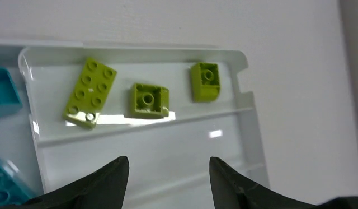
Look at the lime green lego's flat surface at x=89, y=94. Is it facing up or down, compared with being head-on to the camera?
up
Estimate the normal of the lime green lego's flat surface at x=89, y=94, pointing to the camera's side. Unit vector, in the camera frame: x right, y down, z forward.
[0.44, -0.20, -0.88]
